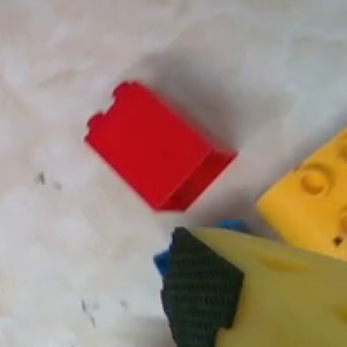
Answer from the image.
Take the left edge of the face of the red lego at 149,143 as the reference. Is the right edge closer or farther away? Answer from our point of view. Closer.
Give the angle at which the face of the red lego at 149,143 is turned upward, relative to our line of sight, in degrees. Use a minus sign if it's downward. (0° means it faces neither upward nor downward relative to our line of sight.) 4
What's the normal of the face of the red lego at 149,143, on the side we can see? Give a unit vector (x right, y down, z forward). [-0.35, -0.04, -0.94]
